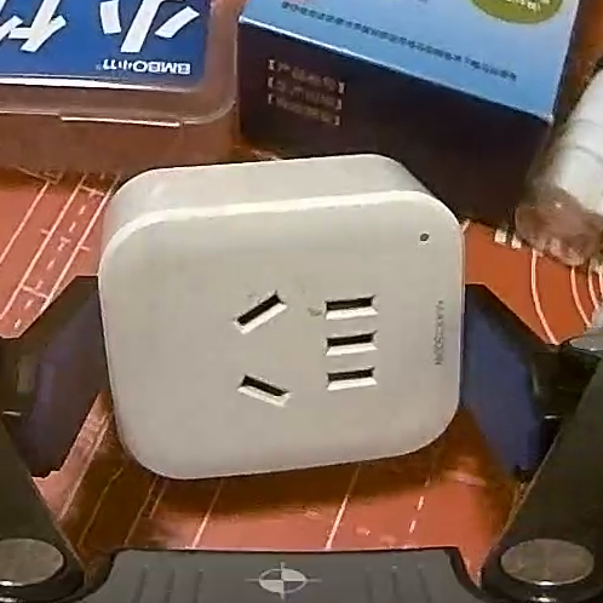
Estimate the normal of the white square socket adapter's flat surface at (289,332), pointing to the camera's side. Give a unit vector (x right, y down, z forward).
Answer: (0.10, 0.39, -0.92)
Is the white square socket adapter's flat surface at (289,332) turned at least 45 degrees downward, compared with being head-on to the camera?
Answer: no
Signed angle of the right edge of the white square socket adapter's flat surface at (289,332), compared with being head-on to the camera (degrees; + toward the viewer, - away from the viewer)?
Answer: -6
